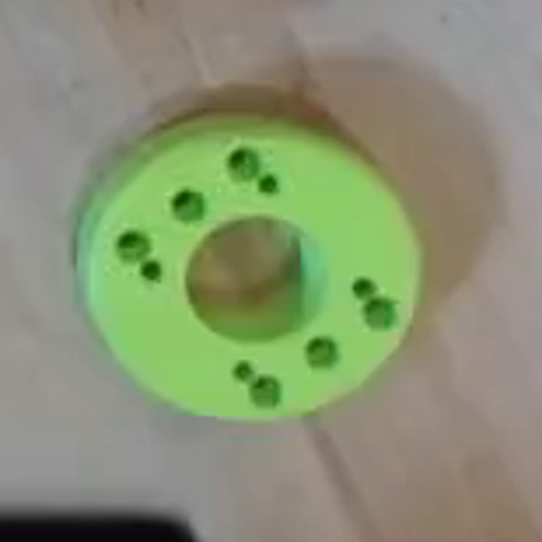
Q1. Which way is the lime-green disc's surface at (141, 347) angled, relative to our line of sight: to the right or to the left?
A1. to the right

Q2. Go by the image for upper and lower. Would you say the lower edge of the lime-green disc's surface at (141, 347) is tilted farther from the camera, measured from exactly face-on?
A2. yes

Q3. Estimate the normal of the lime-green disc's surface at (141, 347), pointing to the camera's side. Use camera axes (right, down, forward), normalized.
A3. (0.33, 0.35, -0.87)

